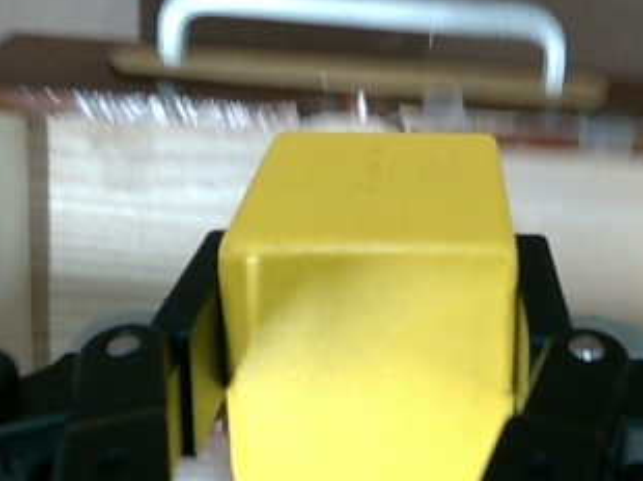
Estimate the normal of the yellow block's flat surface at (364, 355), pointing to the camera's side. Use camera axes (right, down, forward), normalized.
[-0.11, 0.45, -0.89]

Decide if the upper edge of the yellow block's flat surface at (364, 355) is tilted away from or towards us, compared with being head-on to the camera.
towards

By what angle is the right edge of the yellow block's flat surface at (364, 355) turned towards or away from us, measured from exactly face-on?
4° towards

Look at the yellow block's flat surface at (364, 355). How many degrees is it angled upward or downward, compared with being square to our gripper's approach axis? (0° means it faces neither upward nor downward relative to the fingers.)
2° down

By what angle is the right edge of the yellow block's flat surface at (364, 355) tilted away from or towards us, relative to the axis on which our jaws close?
1° away

